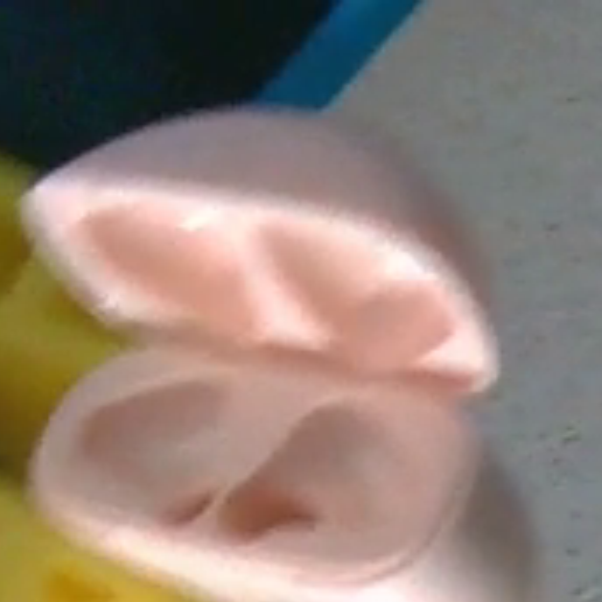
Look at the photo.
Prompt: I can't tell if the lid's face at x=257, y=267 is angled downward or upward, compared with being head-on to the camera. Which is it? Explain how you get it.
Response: Normal (right, down, forward): x=-0.53, y=0.66, z=-0.53
Result: down

